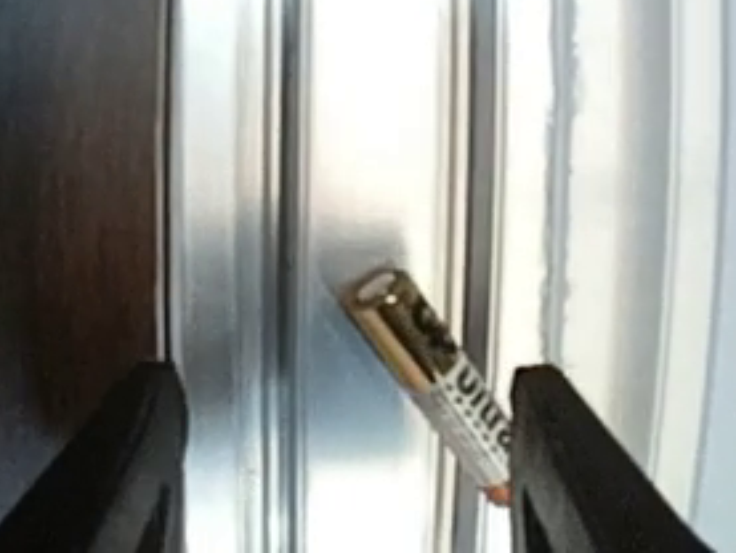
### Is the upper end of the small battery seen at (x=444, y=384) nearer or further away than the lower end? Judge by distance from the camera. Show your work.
Ends: upper (x=370, y=273); lower (x=520, y=494)
Axis, lower to upper (right, down, forward): (-0.52, -0.82, -0.25)
Result: nearer

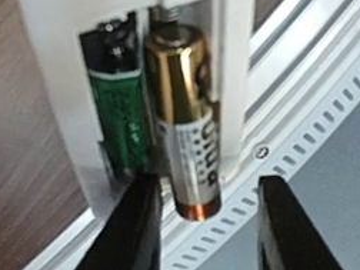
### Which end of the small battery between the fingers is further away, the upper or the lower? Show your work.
Ends: upper (x=171, y=10); lower (x=202, y=220)
Axis, lower to upper (right, down, forward): (-0.11, -0.71, -0.70)
Result: lower

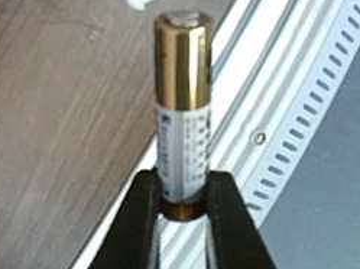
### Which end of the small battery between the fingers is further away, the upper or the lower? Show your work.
Ends: upper (x=184, y=12); lower (x=182, y=220)
Axis, lower to upper (right, down, forward): (0.00, -0.80, -0.60)
Result: lower

